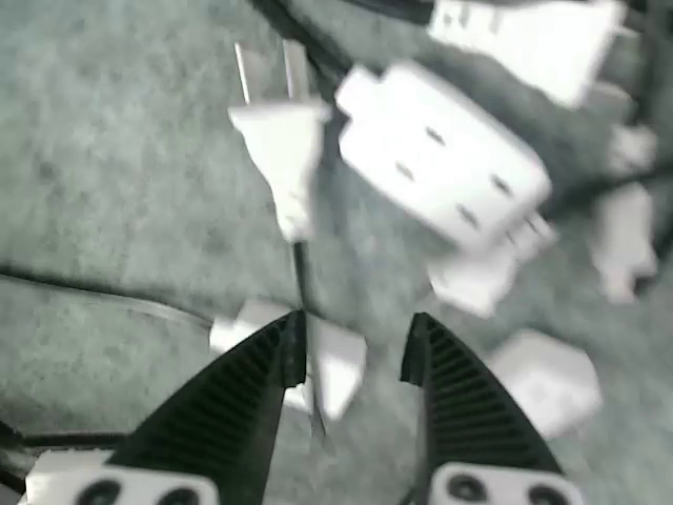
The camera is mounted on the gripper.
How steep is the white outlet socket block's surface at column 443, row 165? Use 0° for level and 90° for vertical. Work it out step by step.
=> Normal (right, down, forward): [-0.09, 0.51, -0.86]
Up: [-0.09, 0.57, -0.82]
Result: 4 deg.
